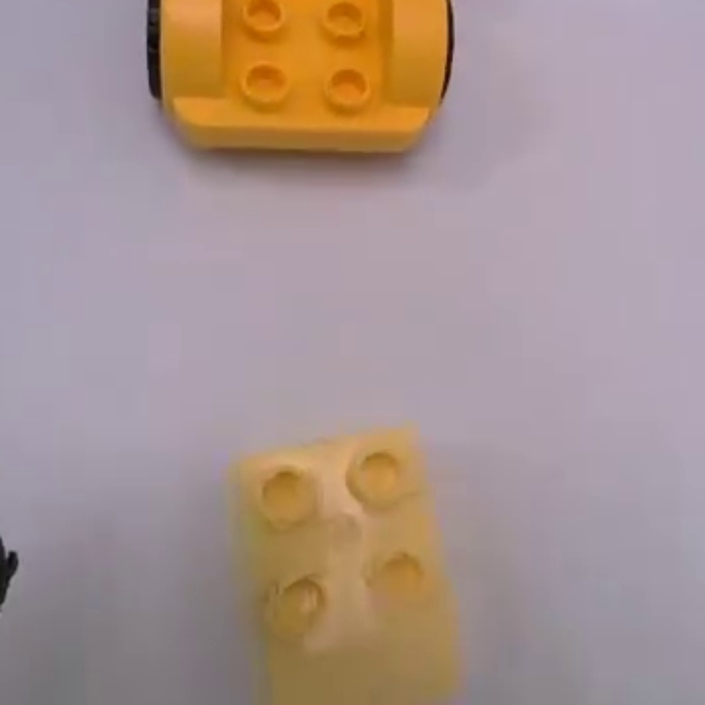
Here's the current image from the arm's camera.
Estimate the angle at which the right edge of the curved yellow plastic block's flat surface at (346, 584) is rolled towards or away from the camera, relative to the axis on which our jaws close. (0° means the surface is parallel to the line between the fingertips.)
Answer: away by 16°
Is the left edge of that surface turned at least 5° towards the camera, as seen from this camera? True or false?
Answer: true
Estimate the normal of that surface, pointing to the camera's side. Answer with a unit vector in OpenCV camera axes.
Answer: [0.24, -0.16, -0.96]
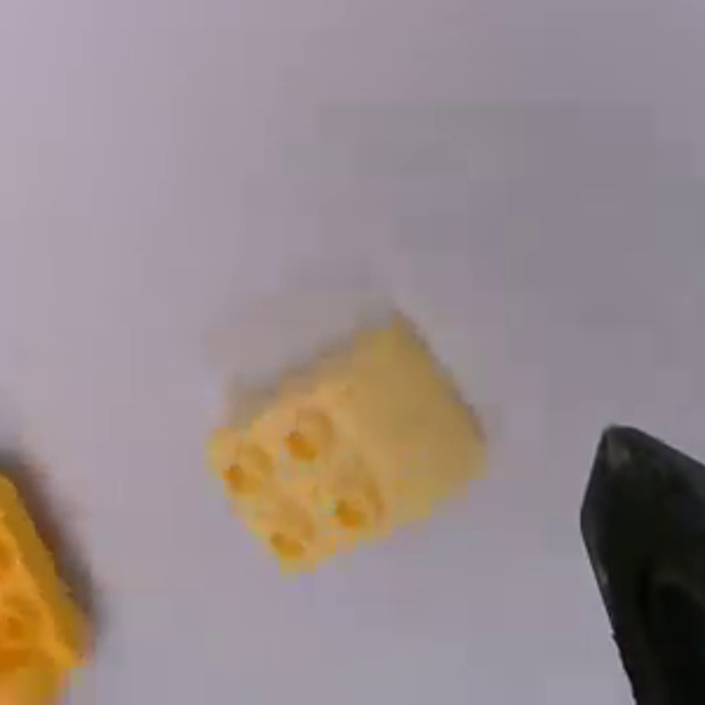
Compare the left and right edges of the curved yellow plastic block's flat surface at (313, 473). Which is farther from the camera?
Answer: left
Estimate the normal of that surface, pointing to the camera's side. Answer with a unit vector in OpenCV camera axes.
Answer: [-0.20, 0.27, -0.94]
